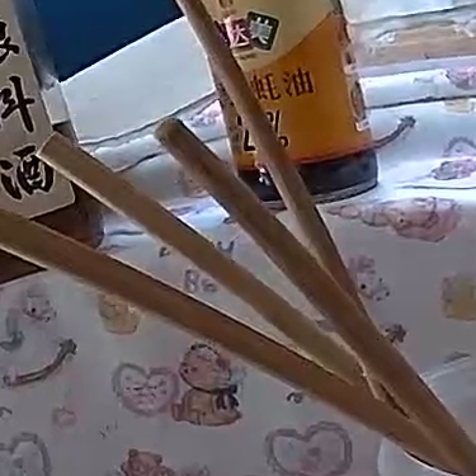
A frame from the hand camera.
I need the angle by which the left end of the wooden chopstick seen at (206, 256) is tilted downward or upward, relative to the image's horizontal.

37 deg upward

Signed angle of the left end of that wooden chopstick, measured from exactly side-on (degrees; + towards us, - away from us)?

6

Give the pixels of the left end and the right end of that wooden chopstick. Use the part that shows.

(45, 141) and (361, 380)

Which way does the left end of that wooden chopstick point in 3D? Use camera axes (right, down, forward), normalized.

(-0.78, -0.62, -0.11)

